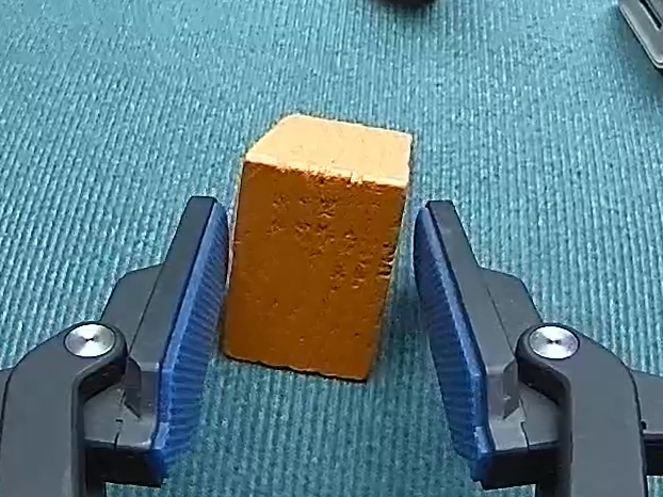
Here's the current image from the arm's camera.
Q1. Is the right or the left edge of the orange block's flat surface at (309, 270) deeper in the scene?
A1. the left edge

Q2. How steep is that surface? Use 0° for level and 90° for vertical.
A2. 44°

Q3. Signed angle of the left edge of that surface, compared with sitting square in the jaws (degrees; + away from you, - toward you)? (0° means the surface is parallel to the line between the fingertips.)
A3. 9

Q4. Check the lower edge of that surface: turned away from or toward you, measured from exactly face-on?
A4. away from me

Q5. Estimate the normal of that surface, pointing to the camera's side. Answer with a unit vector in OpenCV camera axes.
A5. x=-0.11, y=0.38, z=-0.92

